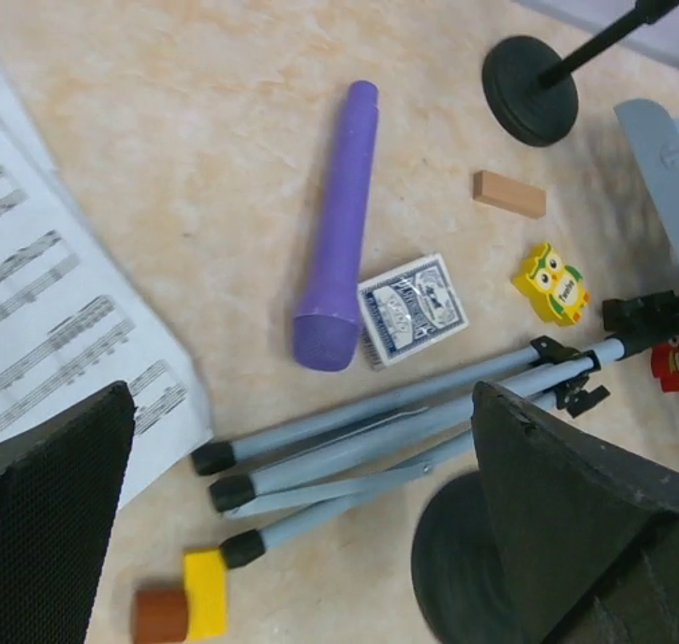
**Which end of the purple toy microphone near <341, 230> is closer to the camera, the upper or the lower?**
The lower end

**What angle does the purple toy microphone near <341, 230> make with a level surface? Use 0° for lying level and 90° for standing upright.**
6°

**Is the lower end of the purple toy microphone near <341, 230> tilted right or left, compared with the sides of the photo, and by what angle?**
8° left

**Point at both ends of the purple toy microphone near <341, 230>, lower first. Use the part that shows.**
<322, 370> and <361, 80>

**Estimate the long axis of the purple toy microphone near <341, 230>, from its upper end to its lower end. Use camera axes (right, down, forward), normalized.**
[-0.12, 0.92, -0.37]

